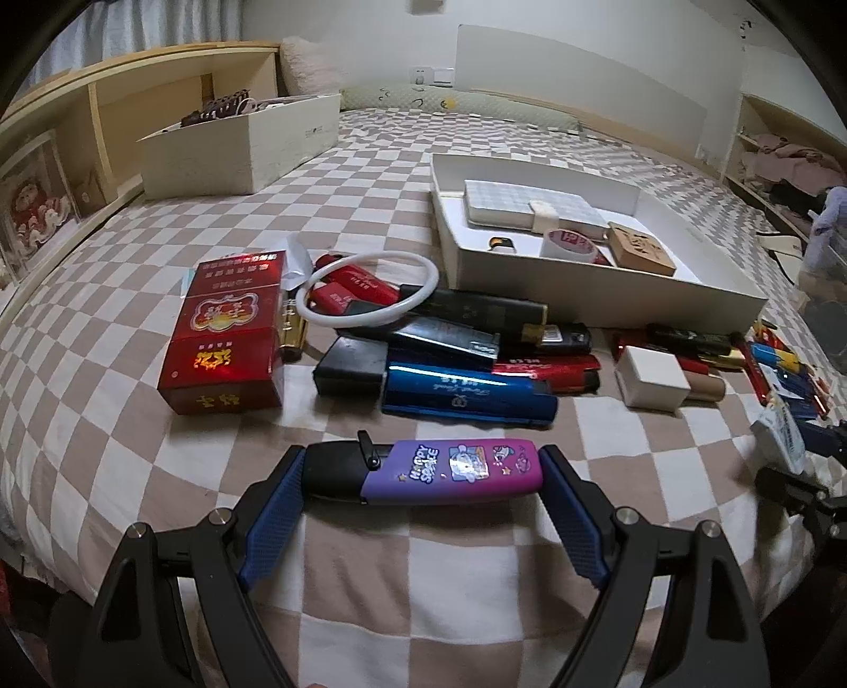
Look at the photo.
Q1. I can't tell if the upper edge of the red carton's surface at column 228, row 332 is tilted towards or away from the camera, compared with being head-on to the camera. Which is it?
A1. away

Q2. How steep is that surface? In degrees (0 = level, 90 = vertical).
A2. 6 degrees

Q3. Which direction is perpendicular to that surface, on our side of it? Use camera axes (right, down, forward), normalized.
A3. x=0.14, y=-0.64, z=-0.75

